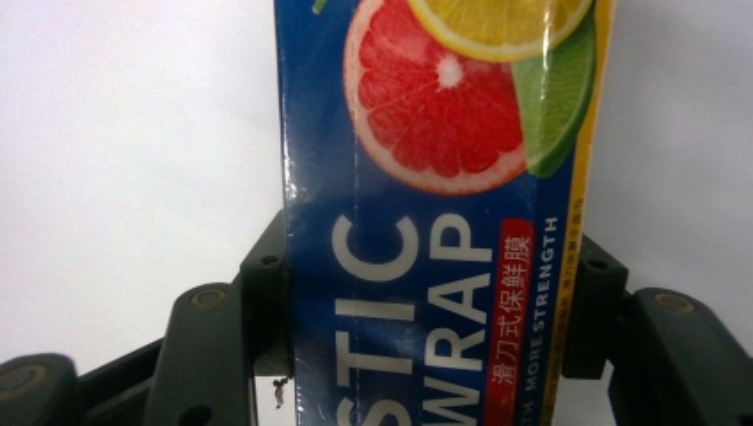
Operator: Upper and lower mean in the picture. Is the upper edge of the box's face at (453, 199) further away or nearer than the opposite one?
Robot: nearer
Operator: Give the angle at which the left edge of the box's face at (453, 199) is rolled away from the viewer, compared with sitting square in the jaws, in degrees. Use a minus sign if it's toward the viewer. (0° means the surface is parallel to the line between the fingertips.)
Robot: 8
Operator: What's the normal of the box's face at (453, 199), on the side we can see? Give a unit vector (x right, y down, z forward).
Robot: [-0.14, 0.24, -0.96]
